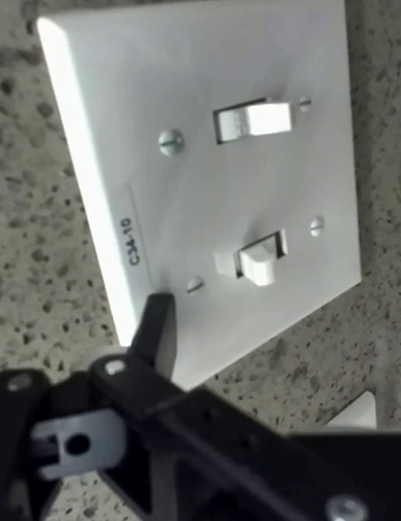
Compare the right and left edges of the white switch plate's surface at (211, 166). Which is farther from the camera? right
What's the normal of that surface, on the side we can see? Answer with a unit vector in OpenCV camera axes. x=0.64, y=0.19, z=-0.74
